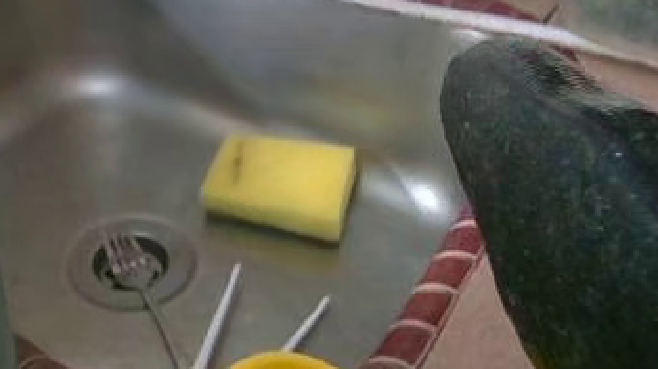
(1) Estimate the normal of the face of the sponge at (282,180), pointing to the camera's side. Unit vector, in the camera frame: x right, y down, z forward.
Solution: x=-0.03, y=-0.64, z=-0.77
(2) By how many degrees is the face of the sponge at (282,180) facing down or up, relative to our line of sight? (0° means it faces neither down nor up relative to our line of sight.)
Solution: up by 40°
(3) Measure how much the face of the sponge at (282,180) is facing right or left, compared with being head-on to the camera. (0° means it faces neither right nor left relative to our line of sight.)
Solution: left by 5°
